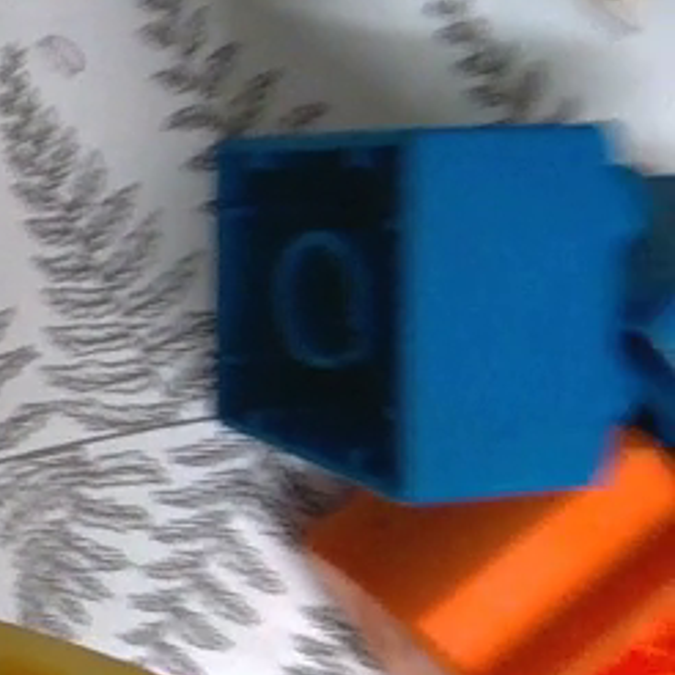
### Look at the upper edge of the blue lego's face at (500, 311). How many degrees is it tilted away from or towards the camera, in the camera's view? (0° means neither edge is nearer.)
towards the camera by 8°

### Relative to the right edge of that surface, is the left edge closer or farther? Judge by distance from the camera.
closer

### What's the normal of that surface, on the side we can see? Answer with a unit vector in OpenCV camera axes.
x=0.54, y=0.13, z=-0.83

